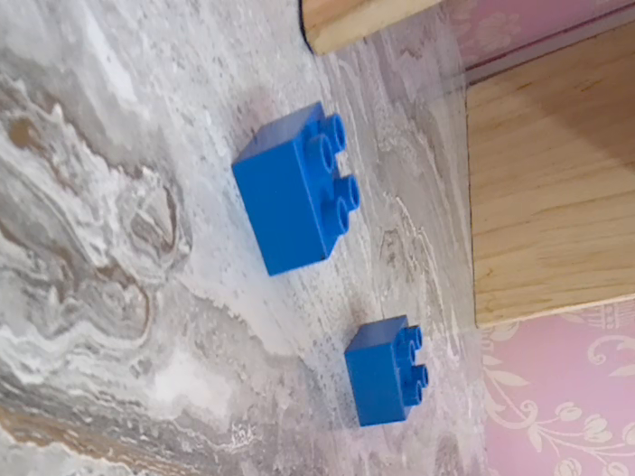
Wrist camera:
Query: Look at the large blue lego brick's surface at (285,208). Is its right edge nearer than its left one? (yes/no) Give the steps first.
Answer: Normal (right, down, forward): x=-0.21, y=0.35, z=-0.91
Result: yes
